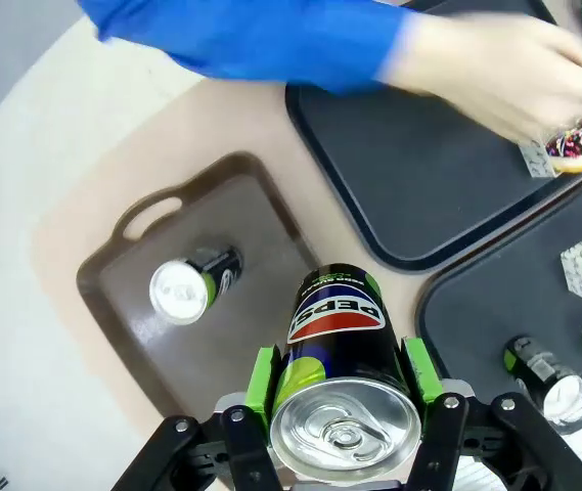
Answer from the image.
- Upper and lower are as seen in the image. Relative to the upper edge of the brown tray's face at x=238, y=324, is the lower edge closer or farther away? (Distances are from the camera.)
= farther away
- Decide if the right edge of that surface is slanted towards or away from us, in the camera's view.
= towards
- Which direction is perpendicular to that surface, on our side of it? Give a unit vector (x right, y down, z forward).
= x=-0.13, y=0.18, z=-0.98
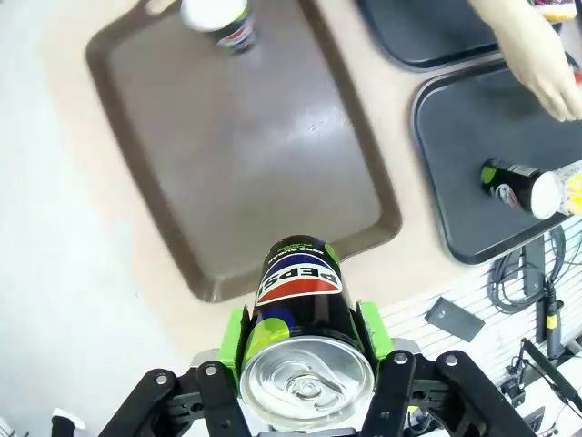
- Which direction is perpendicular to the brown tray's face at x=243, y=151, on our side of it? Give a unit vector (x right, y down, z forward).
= x=-0.01, y=0.29, z=-0.96
